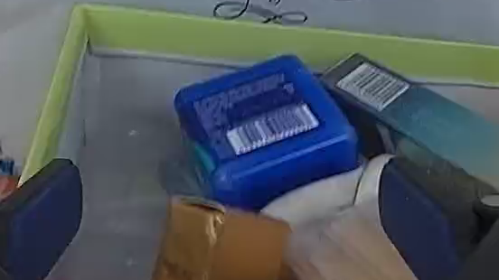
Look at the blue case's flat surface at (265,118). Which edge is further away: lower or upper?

the upper edge

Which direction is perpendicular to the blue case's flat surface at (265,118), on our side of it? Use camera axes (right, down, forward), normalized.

[-0.12, -0.73, -0.67]

